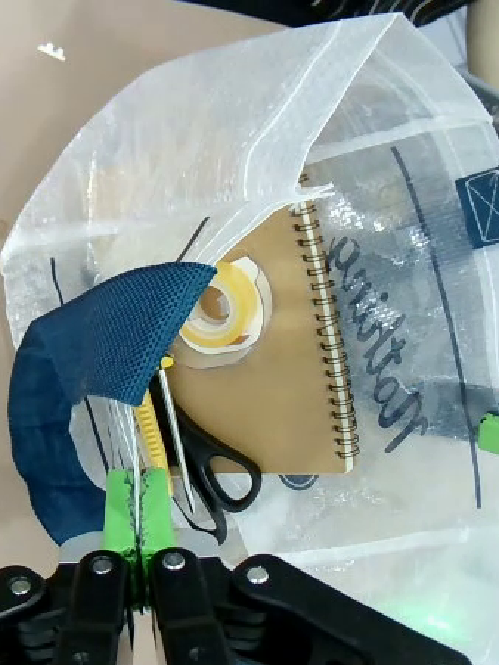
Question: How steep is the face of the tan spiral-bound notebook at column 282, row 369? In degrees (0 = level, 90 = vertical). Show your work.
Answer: Normal (right, down, forward): (-0.39, 0.23, -0.89)
Up: (0.63, -0.07, -0.78)
Result: 64 deg.

